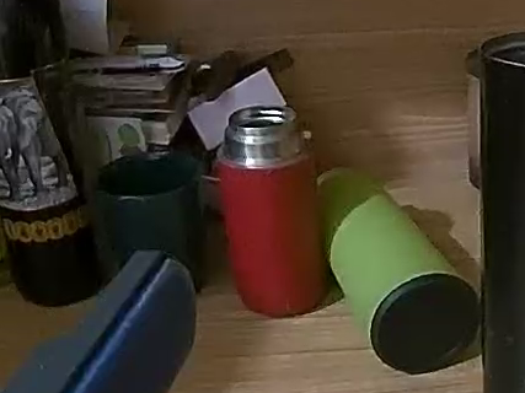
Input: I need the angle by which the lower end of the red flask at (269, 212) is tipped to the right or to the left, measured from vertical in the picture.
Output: 6 degrees to the right.
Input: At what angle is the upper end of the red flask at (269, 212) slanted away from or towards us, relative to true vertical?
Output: 3 degrees away from us.
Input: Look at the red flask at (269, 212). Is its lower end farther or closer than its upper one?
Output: Farther.
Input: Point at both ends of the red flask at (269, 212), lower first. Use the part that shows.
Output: (283, 316) and (259, 107)
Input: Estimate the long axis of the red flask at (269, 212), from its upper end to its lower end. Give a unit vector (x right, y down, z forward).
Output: [0.09, 0.92, 0.38]
